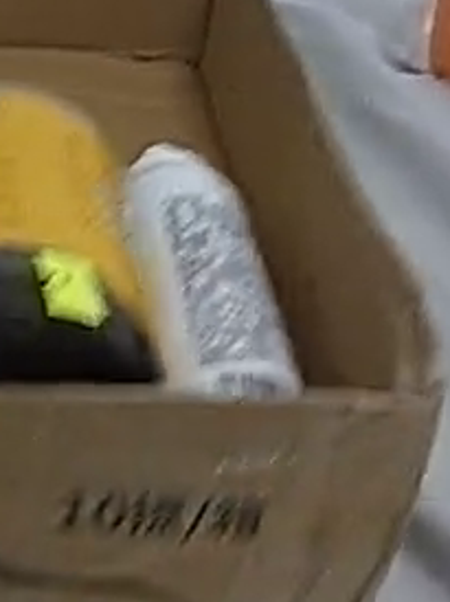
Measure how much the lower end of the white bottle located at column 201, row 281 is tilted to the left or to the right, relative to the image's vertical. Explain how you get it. Ends: lower column 255, row 413; upper column 143, row 151
Result: 23° to the right
